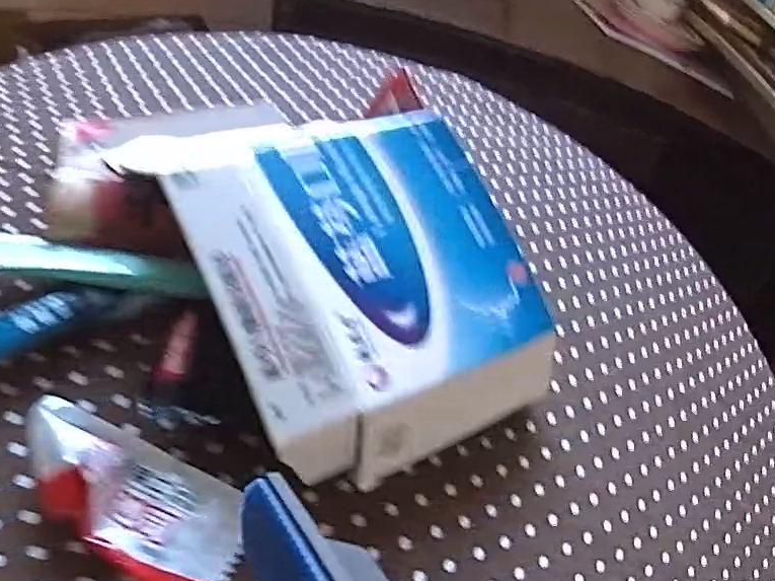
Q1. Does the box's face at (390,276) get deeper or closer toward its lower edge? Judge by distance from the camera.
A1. Closer.

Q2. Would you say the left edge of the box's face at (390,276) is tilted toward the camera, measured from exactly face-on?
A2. Yes.

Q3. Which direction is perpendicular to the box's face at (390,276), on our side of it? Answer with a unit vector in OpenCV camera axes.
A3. x=0.45, y=-0.47, z=-0.76

